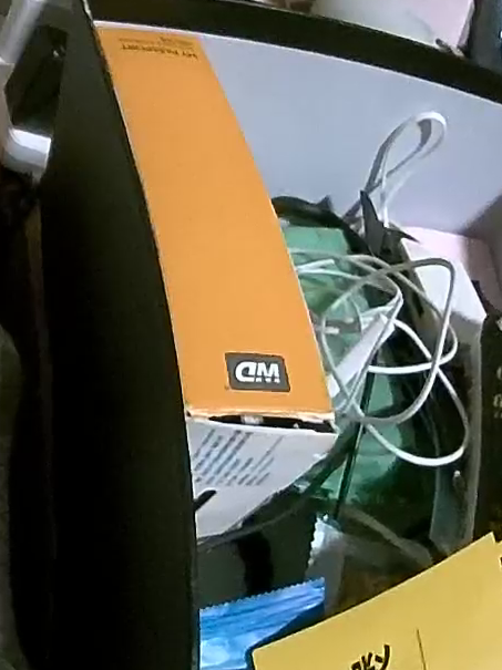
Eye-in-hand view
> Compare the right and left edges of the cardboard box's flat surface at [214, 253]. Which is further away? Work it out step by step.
Normal (right, down, forward): [0.43, -0.56, -0.71]
Result: the right edge
